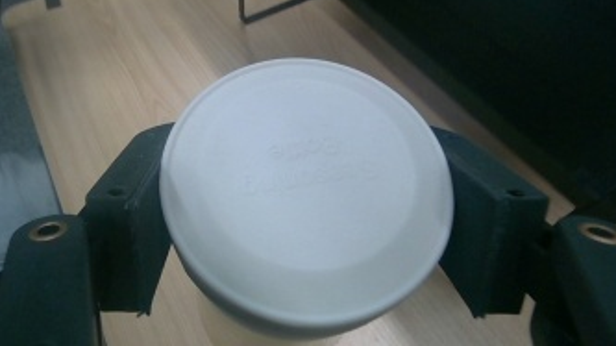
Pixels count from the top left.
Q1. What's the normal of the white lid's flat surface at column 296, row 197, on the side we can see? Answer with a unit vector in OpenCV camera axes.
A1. [0.11, -0.47, -0.88]

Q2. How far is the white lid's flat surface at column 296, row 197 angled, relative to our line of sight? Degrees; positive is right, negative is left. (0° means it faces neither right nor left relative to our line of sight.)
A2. 5

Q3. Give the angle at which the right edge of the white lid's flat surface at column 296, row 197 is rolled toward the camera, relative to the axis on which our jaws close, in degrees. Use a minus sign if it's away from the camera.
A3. 0

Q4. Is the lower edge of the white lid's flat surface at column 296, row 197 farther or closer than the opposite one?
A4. closer

